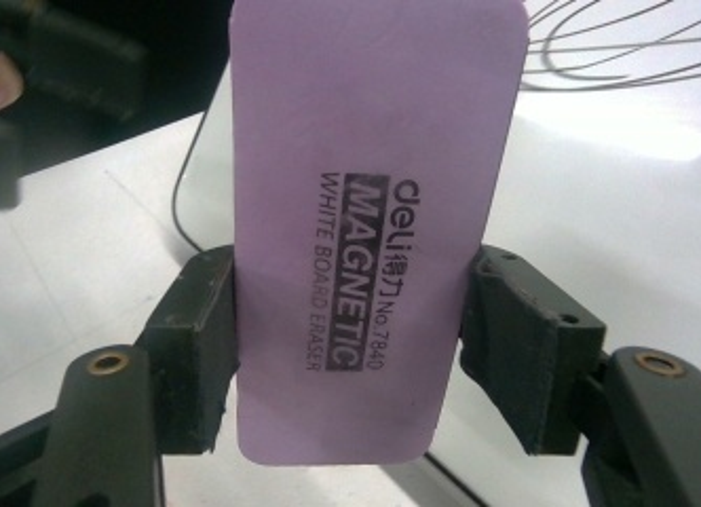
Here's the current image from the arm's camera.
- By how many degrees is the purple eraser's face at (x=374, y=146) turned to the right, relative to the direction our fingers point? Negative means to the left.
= 3
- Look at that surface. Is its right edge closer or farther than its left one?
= Farther
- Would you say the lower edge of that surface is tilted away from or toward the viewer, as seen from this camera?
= Away
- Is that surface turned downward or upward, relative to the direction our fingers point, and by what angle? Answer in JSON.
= {"direction": "down", "degrees": 7}
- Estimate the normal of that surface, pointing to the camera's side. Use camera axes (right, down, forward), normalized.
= [0.13, 0.42, -0.90]
